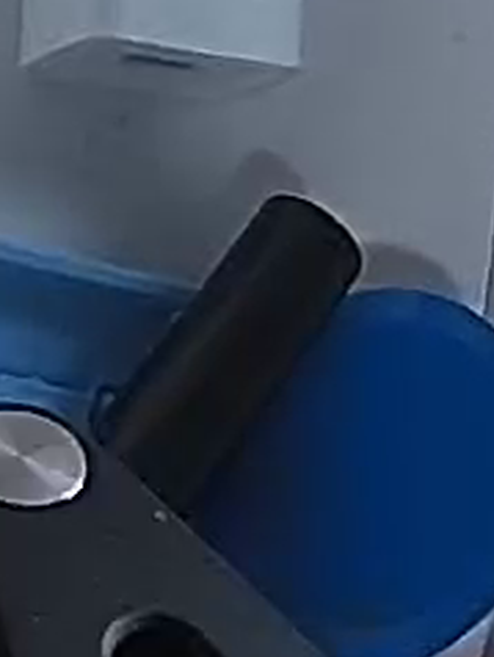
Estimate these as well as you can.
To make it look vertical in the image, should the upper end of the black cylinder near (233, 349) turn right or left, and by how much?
turn it 35 degrees left

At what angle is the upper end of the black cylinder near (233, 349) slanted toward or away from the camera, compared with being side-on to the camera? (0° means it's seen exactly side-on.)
20 degrees away

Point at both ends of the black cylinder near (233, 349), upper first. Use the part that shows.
(326, 211) and (134, 481)

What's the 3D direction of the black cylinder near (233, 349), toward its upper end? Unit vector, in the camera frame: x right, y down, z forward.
(0.54, -0.77, 0.35)

